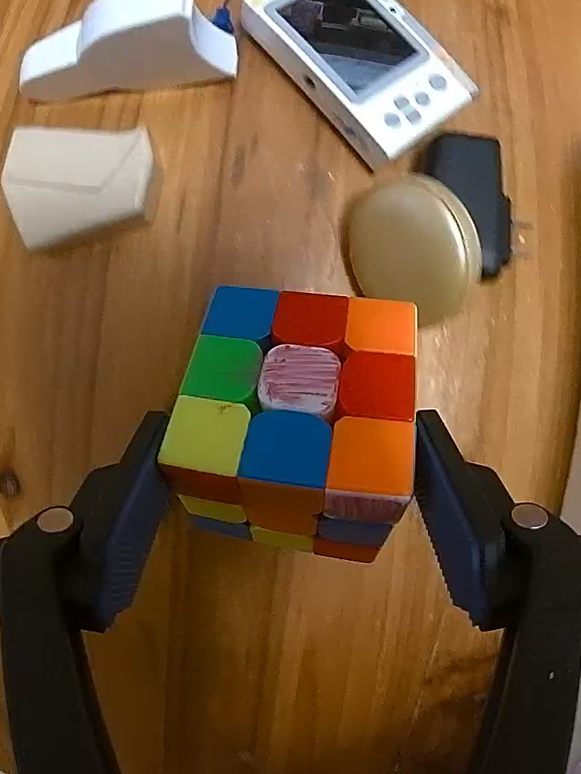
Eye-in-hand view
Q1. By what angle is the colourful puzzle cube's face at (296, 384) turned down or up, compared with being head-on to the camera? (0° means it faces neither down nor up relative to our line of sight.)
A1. up by 28°

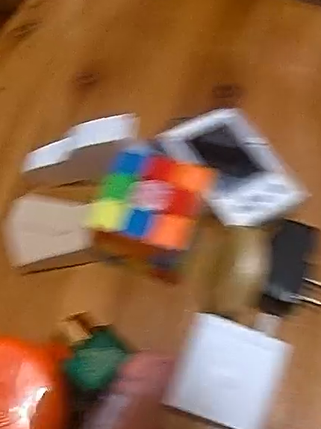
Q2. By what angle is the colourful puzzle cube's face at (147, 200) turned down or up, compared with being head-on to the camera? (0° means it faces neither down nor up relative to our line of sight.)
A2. up by 30°

